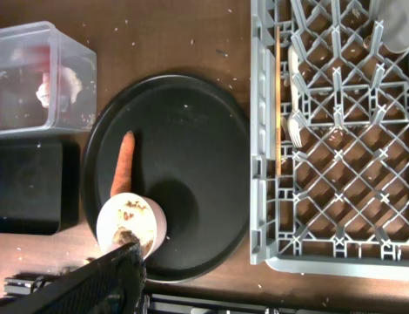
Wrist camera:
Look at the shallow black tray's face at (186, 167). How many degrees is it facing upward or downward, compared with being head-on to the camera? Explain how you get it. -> Normal (right, down, forward): [-0.48, -0.06, -0.88]
Result: up by 2 degrees
